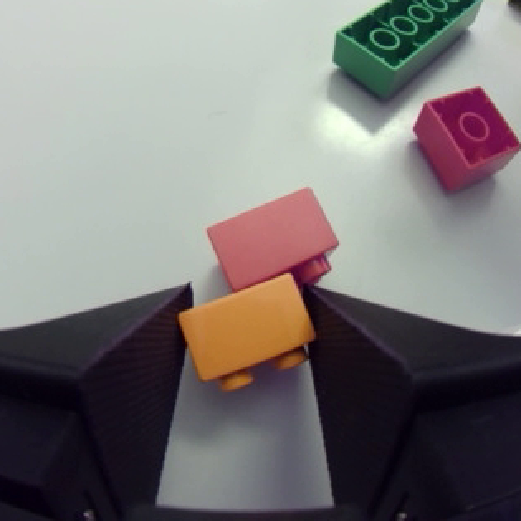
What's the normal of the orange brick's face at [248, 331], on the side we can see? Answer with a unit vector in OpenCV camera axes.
[0.08, -0.15, -0.98]

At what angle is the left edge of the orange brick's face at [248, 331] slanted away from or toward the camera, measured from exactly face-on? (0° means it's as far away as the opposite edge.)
toward the camera by 3 degrees

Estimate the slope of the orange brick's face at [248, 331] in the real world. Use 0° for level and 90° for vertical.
10 degrees

